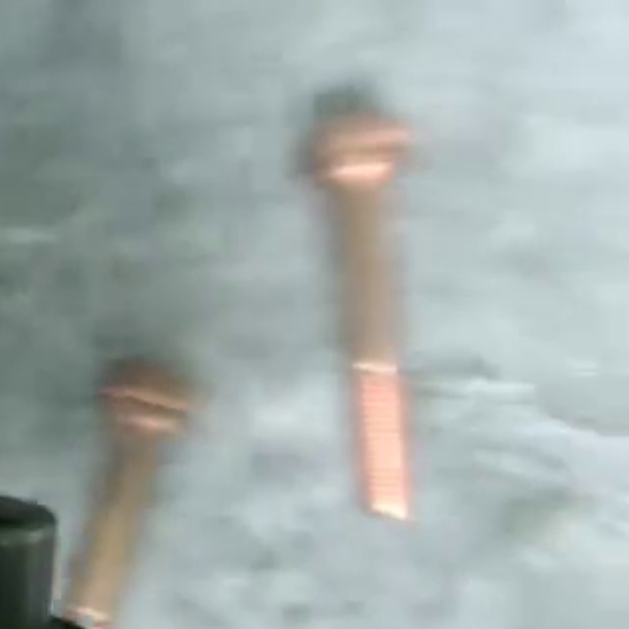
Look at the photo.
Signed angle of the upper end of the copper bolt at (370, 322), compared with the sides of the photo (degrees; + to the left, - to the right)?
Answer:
5
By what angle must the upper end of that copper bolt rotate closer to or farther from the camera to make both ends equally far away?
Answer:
turn it closer to the camera by 3 degrees
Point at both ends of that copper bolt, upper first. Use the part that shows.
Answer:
(350, 113) and (388, 520)
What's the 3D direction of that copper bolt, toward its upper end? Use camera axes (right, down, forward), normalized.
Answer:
x=-0.12, y=-0.99, z=0.06
